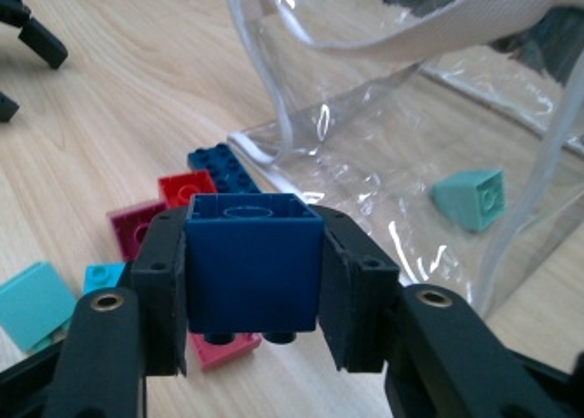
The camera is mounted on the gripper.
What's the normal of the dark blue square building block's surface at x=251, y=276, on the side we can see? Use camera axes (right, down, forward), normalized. (0.18, 0.20, -0.96)
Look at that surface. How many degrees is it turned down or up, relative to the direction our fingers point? up by 7°
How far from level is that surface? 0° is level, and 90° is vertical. 52°
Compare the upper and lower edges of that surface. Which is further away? the lower edge
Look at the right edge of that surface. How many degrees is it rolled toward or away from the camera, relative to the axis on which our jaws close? toward the camera by 1°
